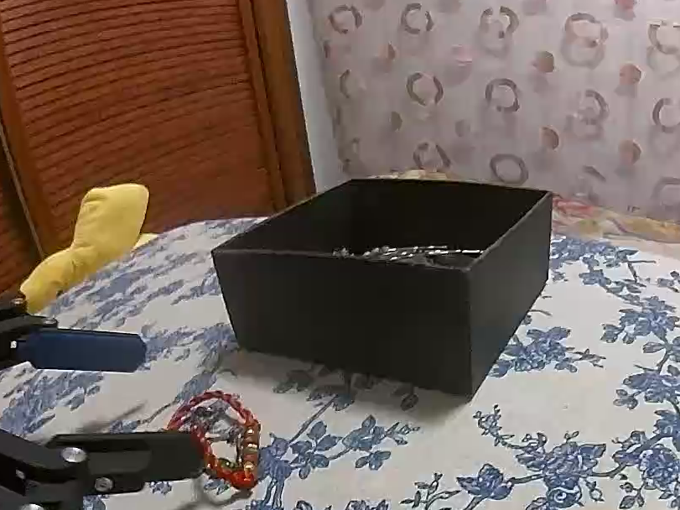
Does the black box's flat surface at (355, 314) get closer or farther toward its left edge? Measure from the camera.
Farther
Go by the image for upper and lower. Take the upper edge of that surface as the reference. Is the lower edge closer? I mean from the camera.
No
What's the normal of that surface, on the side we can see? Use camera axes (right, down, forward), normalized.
[-0.54, 0.39, -0.75]
